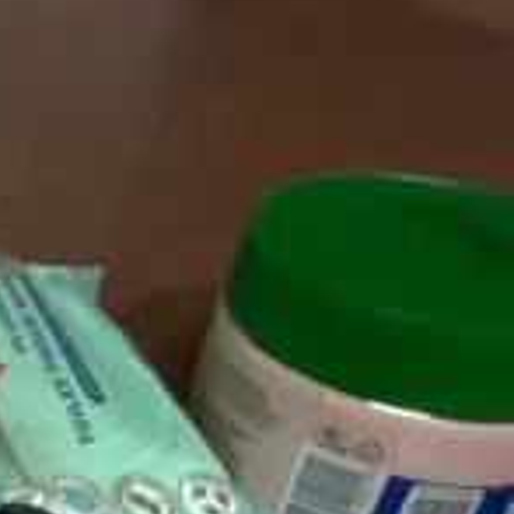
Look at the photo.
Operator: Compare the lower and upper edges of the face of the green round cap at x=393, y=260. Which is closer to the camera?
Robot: the lower edge
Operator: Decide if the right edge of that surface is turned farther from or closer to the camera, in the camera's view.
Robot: farther from the camera
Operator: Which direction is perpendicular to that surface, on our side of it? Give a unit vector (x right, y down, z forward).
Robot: (0.22, -0.82, -0.53)
